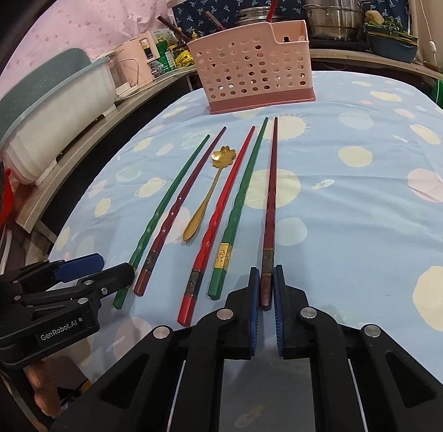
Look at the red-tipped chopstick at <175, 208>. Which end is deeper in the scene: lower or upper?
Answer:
Upper.
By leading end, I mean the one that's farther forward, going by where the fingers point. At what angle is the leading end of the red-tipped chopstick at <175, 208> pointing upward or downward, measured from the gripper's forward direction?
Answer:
39° up.
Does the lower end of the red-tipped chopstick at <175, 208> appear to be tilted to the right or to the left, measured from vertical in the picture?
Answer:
Left.
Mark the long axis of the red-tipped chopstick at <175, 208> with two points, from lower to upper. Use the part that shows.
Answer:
<137, 295> and <225, 127>
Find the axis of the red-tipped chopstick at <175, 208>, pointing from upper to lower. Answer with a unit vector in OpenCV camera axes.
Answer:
[-0.30, 0.78, -0.55]
